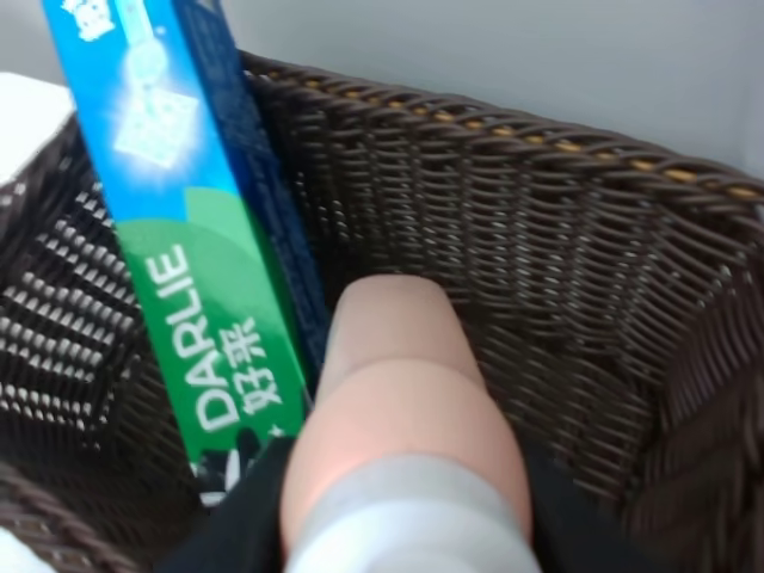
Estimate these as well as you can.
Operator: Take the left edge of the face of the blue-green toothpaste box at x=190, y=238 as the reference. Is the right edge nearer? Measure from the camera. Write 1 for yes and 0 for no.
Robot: 1
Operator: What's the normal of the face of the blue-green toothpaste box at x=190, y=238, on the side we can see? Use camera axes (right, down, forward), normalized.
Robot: x=-0.31, y=0.03, z=-0.95
